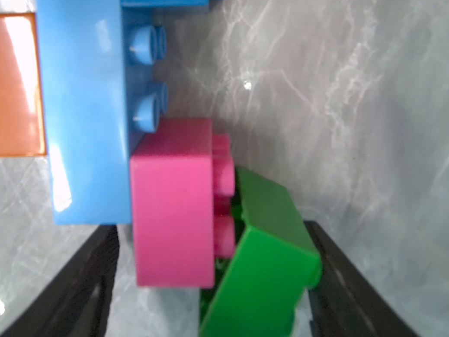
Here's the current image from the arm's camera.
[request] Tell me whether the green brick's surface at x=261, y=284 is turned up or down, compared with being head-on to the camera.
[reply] Down
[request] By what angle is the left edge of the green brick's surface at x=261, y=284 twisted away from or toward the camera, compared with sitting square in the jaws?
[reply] Toward by 3°
